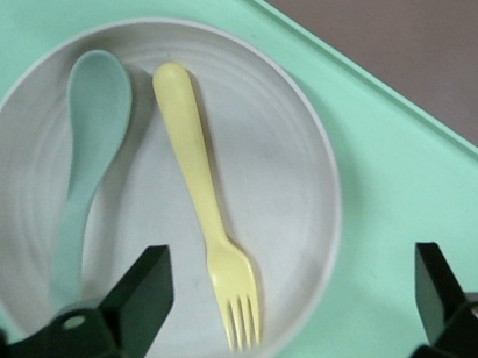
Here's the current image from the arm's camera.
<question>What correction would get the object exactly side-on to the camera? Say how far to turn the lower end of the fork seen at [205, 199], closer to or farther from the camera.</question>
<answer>turn it closer to the camera by 8 deg</answer>
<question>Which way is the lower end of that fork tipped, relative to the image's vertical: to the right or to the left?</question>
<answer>right</answer>
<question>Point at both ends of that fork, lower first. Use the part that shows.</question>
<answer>[251, 347] and [165, 63]</answer>
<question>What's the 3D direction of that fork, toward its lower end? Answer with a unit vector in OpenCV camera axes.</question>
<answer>(0.30, 0.95, 0.11)</answer>
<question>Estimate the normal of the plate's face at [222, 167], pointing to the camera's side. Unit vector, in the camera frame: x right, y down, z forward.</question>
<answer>(-0.18, 0.17, -0.97)</answer>
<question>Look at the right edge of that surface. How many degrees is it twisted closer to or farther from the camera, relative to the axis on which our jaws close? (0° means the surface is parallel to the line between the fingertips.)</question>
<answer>0 deg</answer>
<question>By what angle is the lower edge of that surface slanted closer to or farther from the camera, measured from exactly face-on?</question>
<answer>farther by 9 deg</answer>
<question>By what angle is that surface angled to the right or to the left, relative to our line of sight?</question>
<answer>left by 13 deg</answer>
